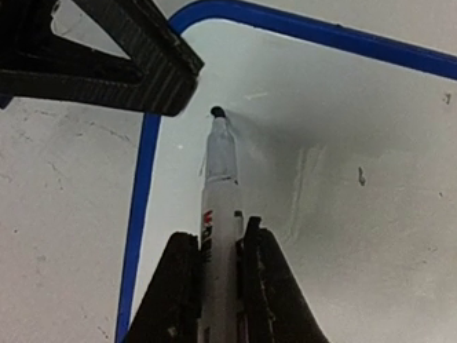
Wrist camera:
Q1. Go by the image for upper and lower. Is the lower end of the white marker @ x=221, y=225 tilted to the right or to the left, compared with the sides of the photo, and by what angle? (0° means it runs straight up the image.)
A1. left by 1 degree

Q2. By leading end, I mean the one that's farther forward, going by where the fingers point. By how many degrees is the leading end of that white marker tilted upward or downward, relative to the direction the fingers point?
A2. down by 9 degrees

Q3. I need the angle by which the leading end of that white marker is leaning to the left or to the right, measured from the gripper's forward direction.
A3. right by 1 degree

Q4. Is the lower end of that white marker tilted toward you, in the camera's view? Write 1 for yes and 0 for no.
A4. 1

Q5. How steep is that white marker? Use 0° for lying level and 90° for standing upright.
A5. 30 degrees

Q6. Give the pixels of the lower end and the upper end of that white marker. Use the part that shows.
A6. x=219, y=342 and x=223, y=108

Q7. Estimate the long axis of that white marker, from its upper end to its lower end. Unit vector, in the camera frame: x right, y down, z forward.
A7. x=0.00, y=0.59, z=-0.80

